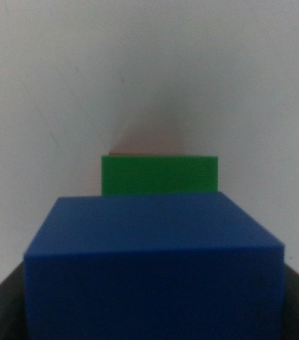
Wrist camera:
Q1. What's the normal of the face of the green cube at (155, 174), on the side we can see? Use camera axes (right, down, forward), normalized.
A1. (0.02, 0.10, -0.99)

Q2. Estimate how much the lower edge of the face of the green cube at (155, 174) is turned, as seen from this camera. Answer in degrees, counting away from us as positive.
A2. 6

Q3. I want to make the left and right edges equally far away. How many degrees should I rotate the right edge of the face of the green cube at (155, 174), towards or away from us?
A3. Turn it 2 deg towards us.

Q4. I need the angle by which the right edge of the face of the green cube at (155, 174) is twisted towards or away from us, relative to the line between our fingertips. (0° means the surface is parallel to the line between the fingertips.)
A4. 0 deg.

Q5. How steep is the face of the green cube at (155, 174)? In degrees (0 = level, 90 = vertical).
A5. 4 deg.

